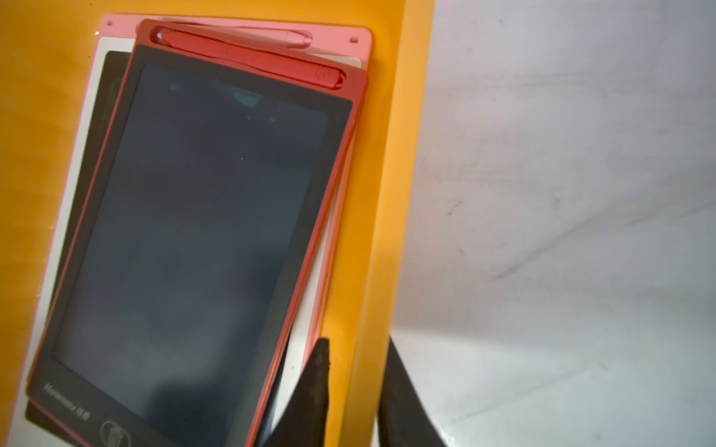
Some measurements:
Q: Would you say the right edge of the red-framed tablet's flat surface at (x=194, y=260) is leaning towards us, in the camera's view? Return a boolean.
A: True
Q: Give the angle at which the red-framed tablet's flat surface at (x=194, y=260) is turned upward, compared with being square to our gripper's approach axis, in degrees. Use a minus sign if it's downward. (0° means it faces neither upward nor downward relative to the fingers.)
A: 28
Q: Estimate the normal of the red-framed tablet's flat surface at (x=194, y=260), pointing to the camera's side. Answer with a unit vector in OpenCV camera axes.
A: (-0.16, 0.00, -0.99)
